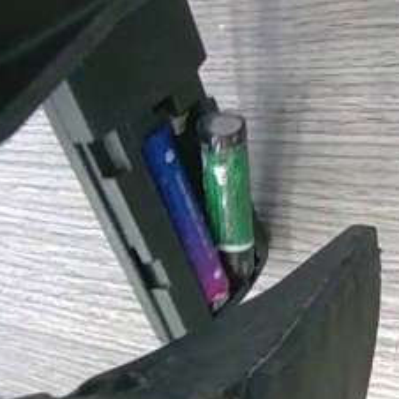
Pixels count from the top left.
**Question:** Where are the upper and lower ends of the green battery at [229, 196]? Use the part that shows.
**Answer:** [220, 112] and [238, 281]

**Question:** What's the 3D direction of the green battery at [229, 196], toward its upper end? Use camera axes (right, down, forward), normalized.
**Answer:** [-0.11, -0.87, -0.48]

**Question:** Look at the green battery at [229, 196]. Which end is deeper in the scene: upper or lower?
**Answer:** lower

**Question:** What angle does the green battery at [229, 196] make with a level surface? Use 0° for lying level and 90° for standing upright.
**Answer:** 10 deg

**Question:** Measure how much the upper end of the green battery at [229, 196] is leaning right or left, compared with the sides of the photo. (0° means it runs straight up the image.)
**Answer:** 6 deg left

